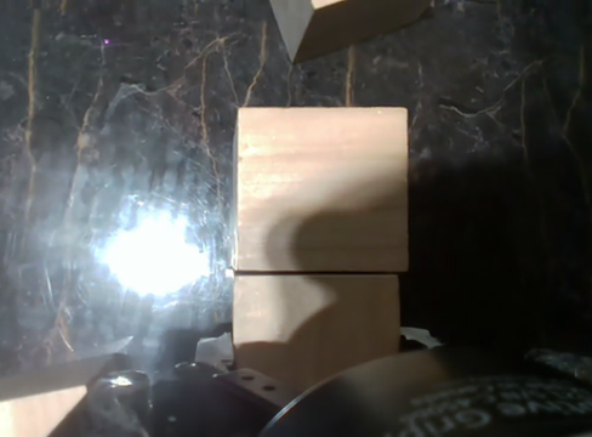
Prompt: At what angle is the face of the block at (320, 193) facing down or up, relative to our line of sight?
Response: 6 degrees up.

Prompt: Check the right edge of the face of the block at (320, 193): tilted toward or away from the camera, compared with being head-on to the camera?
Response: Away from the camera.

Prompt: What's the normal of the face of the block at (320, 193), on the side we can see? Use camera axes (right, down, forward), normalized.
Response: [0.13, -0.06, -0.99]

